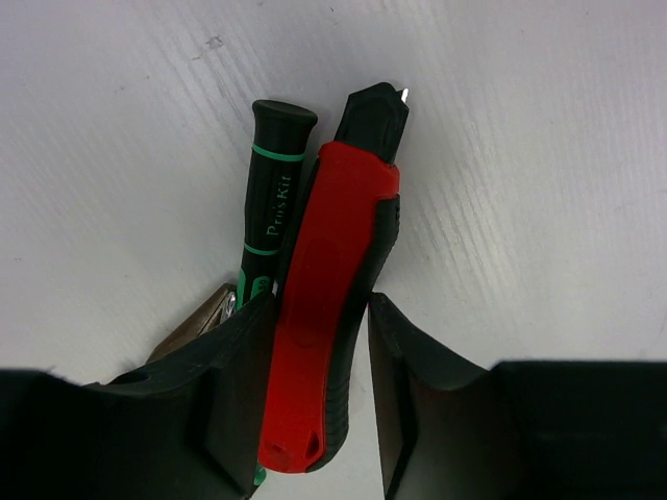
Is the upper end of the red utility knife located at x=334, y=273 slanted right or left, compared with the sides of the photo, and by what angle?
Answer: Right by 13 degrees.
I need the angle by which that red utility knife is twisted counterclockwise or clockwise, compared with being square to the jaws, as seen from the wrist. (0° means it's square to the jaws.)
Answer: Clockwise by 15 degrees.
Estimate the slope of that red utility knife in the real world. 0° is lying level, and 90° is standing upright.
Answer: 7 degrees.
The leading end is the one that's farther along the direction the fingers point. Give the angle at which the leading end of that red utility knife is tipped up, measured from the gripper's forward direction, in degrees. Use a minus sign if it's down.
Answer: 57
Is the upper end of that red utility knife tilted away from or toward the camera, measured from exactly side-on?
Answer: Toward the camera.
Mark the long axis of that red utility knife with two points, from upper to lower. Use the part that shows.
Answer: x=379, y=81 and x=288, y=473
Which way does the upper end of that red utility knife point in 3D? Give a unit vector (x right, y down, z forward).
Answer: x=0.21, y=-0.93, z=-0.29
